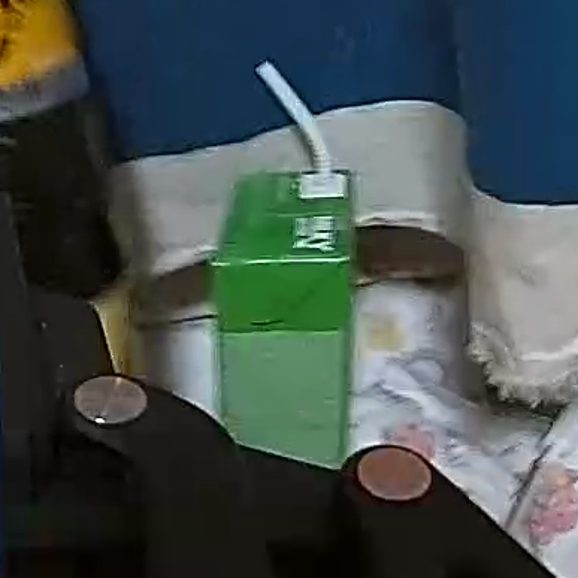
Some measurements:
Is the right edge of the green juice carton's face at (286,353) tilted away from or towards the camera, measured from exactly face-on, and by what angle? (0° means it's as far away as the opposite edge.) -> 3 deg towards
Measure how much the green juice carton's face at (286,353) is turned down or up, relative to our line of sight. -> 32 deg down
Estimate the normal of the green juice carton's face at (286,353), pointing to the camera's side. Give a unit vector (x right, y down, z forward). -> [-0.03, 0.48, -0.88]
